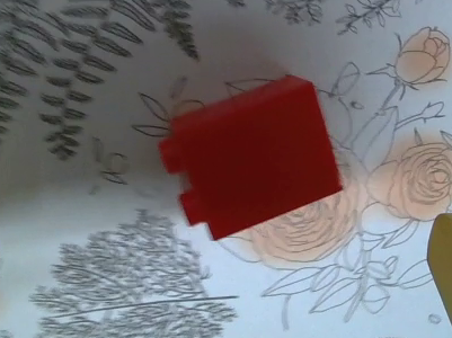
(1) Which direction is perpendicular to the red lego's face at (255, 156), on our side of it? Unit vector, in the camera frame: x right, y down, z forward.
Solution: x=0.16, y=0.33, z=-0.93
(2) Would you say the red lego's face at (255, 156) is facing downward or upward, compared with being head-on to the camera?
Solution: down
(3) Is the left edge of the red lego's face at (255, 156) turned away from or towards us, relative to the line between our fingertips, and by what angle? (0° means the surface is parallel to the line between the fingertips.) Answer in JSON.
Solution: {"direction": "towards", "degrees": 7}
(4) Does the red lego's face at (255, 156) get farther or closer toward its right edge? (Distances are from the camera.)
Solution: farther
